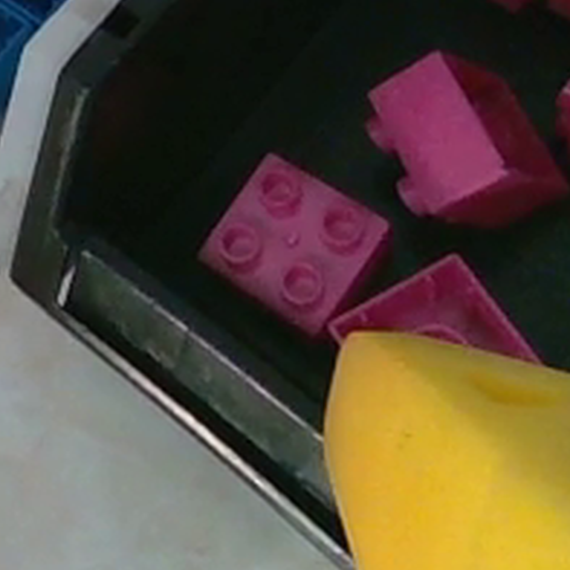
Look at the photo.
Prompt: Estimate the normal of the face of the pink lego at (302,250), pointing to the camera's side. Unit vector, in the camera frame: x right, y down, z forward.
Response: [-0.08, -0.28, -0.96]

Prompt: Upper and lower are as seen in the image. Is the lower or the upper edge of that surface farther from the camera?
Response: upper

